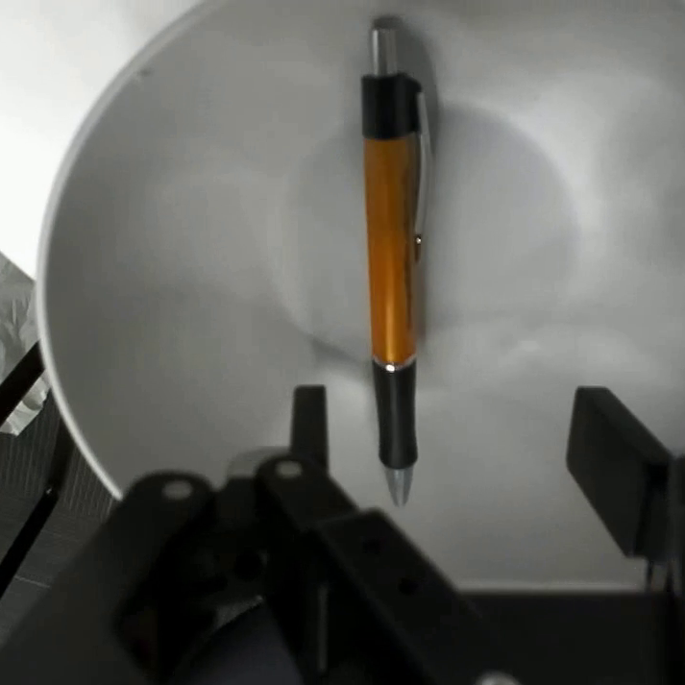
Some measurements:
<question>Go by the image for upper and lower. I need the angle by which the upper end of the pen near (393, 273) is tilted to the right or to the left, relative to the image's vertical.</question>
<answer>1 degree to the left</answer>
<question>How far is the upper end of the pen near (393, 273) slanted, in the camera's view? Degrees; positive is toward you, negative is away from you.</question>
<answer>24</answer>
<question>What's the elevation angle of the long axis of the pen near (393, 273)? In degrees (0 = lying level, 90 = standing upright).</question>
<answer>4 degrees</answer>
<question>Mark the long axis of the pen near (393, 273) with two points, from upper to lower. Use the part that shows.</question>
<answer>(390, 26) and (397, 504)</answer>
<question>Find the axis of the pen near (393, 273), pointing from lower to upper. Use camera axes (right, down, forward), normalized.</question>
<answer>x=-0.05, y=-0.89, z=-0.45</answer>
